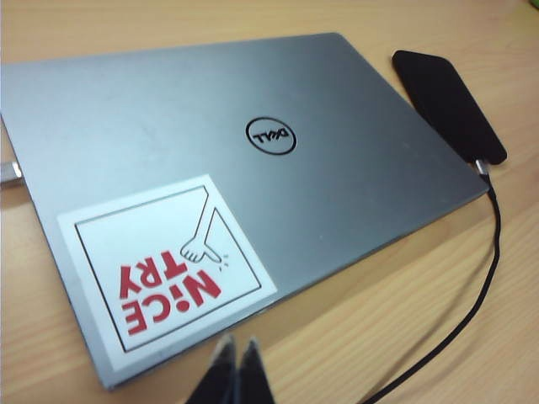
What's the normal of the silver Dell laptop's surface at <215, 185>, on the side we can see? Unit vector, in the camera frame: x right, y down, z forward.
(0.26, -0.57, -0.77)
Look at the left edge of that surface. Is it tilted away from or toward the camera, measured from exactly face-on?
Toward the camera.
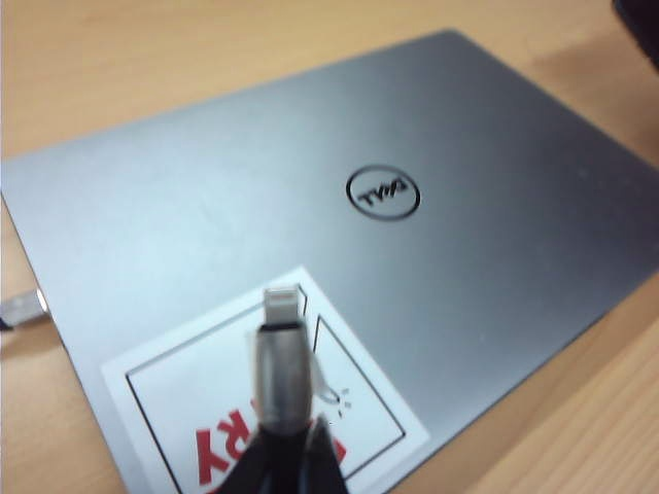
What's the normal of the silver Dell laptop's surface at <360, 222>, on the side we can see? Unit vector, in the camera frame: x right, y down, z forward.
(0.09, -0.60, -0.79)
